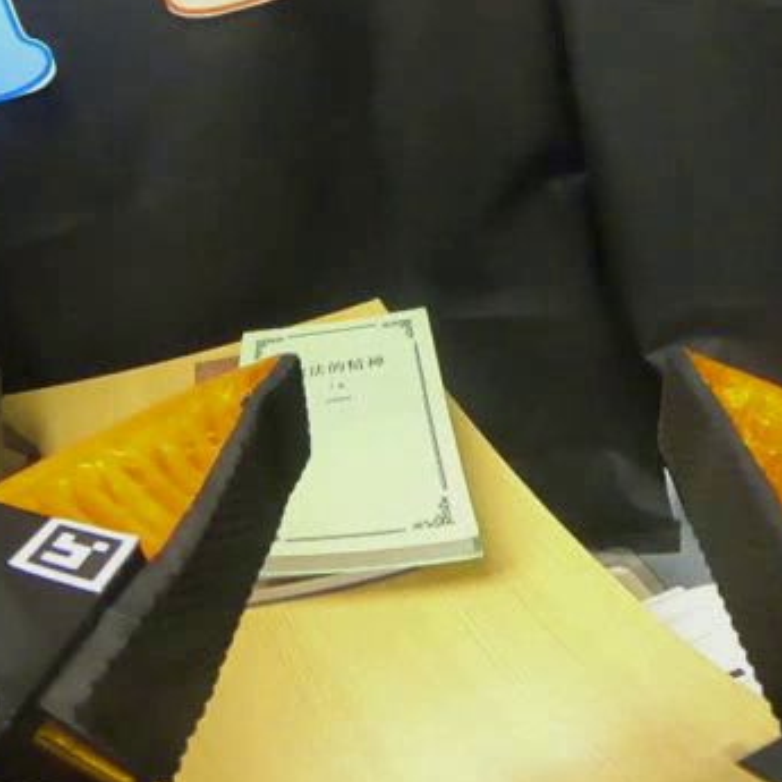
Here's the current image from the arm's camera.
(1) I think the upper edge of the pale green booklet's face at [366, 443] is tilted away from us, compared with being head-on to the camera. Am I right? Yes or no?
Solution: Yes
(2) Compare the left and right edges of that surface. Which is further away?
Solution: Left
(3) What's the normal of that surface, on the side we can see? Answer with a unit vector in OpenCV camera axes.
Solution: (-0.29, -0.59, -0.75)
